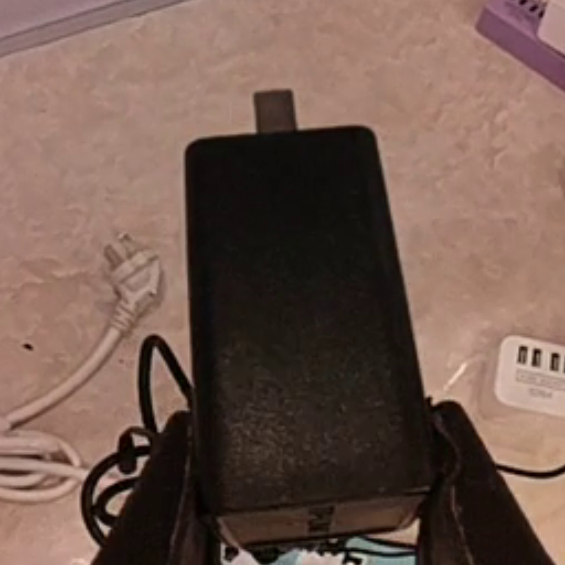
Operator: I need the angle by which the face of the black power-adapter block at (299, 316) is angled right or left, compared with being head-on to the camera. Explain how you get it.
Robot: Normal (right, down, forward): [-0.04, -0.39, -0.92]
Result: left by 2°
